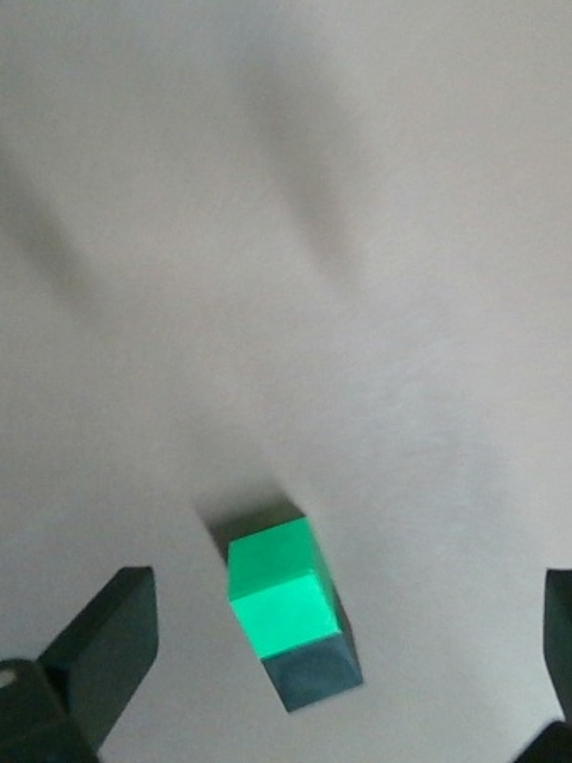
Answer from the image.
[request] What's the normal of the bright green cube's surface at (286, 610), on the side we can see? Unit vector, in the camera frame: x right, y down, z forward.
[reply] (0.00, 0.41, -0.91)
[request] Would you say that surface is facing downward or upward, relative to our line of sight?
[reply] down
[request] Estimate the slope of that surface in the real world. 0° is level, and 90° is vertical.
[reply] 1 degree
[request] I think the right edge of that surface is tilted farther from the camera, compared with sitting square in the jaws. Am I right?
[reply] yes
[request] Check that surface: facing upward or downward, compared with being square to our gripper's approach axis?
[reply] down
